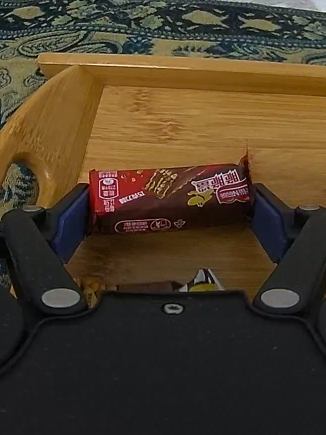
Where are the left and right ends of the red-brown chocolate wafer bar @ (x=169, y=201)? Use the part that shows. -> (x=85, y=209) and (x=252, y=190)
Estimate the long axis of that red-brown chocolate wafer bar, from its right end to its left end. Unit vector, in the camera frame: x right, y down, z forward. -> [-0.99, 0.12, -0.04]
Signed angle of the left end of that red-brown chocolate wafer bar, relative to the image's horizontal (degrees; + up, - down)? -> -7
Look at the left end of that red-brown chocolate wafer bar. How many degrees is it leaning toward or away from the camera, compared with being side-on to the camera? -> Toward the camera by 4°
